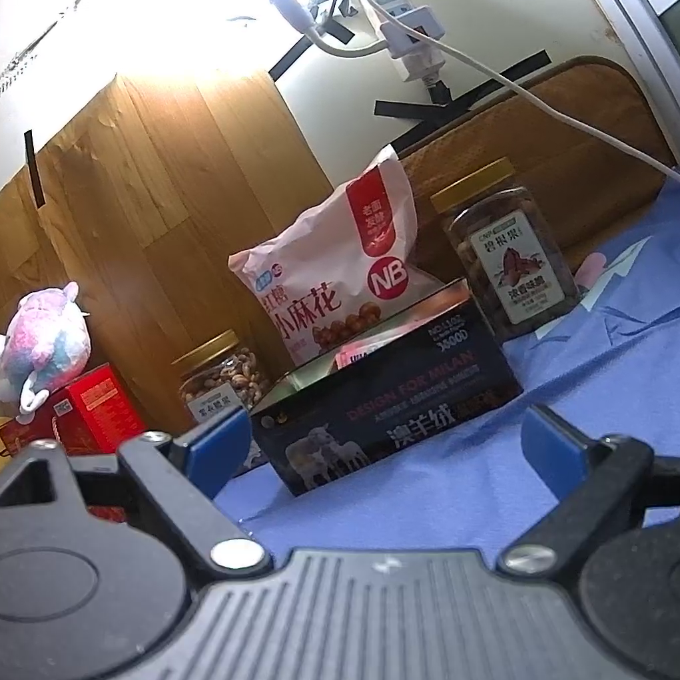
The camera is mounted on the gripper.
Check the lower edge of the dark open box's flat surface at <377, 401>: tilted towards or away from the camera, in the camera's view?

Away.

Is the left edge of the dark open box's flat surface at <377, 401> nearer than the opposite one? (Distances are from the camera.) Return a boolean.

False

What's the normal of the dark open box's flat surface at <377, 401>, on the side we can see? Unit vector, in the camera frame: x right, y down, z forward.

[-0.21, 0.25, -0.95]

